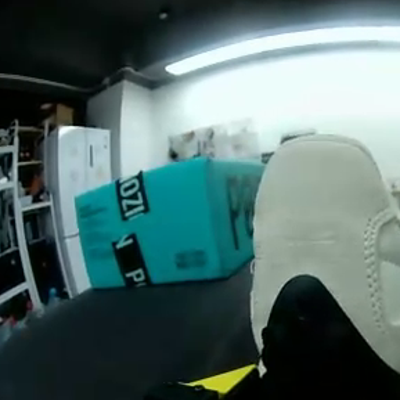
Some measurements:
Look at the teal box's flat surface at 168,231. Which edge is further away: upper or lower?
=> Lower
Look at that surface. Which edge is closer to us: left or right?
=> Right
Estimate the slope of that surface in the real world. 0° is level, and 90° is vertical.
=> 89 degrees
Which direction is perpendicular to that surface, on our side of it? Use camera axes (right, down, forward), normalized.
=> (-0.45, 0.09, -0.89)
